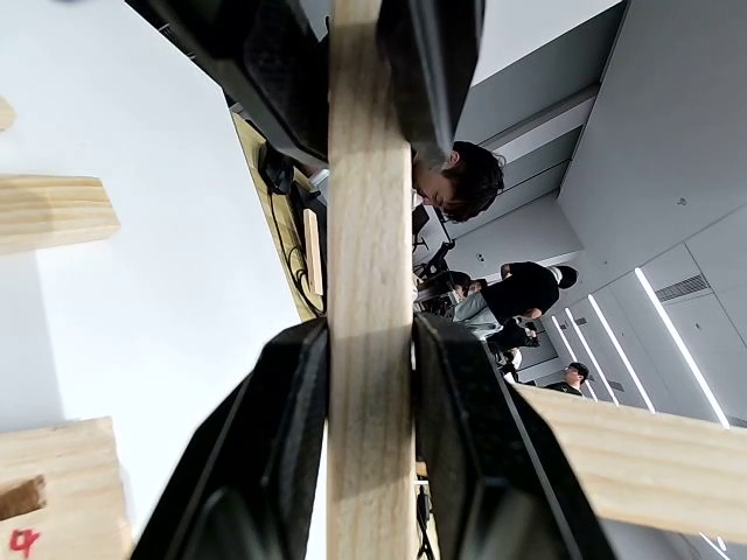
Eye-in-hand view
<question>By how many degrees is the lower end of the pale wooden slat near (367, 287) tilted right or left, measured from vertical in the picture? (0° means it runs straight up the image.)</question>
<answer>right by 2 degrees</answer>
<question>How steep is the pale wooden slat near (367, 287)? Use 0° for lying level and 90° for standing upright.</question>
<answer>21 degrees</answer>
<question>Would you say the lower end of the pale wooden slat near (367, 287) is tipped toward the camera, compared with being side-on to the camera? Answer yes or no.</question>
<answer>yes</answer>
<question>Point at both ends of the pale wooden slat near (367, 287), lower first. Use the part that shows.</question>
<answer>(374, 559) and (360, 0)</answer>
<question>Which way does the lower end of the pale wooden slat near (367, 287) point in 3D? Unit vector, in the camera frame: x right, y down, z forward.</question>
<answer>(0.03, 0.98, -0.18)</answer>
